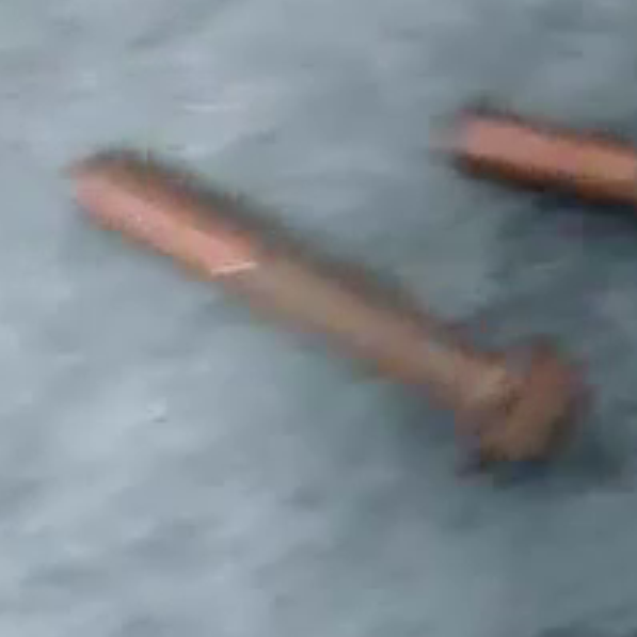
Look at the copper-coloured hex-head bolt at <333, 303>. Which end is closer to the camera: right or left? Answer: the right end
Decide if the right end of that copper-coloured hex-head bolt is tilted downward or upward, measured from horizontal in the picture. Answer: downward
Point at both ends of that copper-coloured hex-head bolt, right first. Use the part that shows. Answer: <565, 433> and <79, 160>
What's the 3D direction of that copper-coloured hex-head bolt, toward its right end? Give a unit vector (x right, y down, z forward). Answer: [0.80, 0.45, -0.39]
